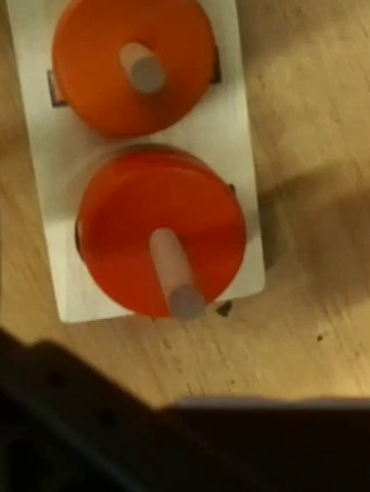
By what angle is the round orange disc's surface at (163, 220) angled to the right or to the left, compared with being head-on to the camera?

6° right.

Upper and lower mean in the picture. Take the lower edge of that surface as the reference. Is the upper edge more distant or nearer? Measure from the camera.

Nearer.

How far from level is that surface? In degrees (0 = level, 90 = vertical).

3°.

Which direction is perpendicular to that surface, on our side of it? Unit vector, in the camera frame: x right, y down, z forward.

[0.12, 0.35, -0.93]

